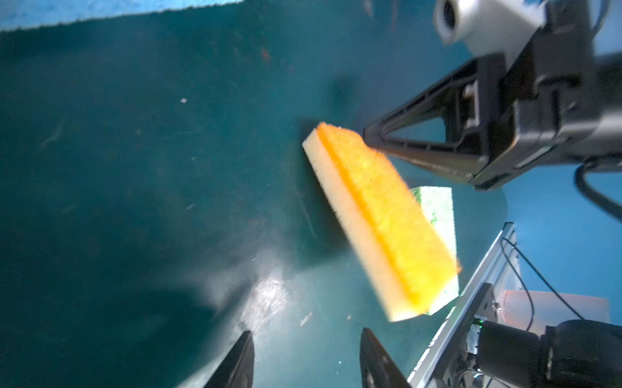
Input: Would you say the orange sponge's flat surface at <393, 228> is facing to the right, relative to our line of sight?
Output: yes
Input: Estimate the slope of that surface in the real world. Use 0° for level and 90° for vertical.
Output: 27 degrees
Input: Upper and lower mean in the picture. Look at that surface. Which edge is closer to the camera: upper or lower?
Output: the lower edge
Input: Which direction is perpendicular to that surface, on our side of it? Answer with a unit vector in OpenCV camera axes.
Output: x=0.43, y=-0.51, z=-0.74
